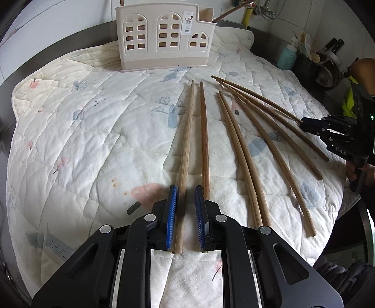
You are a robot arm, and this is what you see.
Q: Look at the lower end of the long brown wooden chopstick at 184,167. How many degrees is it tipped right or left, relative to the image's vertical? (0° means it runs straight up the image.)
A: left by 6°
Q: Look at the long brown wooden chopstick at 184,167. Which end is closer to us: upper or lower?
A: lower
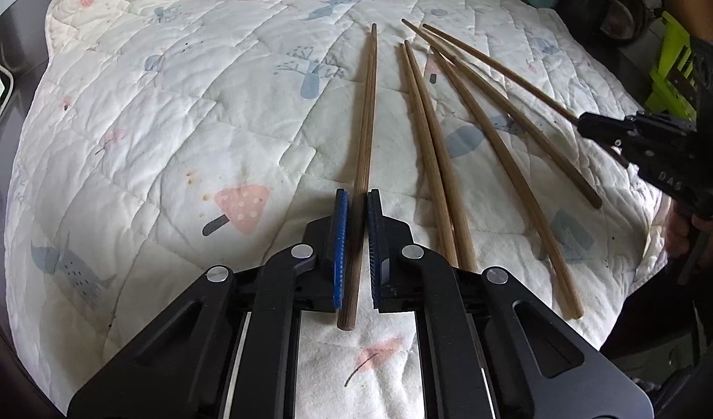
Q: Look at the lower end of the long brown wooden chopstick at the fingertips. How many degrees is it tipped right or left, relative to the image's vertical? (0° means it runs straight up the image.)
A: left by 6°
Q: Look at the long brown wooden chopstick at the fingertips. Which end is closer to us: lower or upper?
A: lower
